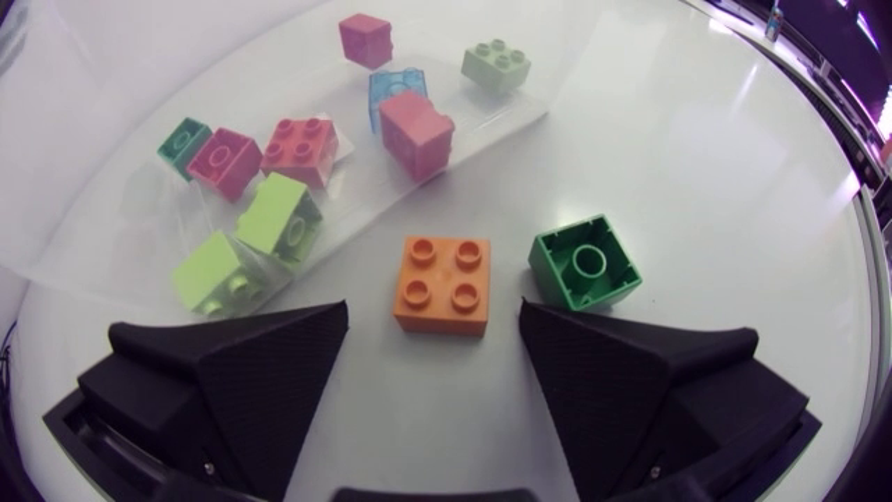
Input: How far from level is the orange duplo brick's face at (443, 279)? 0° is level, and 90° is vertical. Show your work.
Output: Normal (right, down, forward): [-0.03, -0.48, -0.87]
Up: [-0.05, -0.48, -0.87]
Result: 1 deg
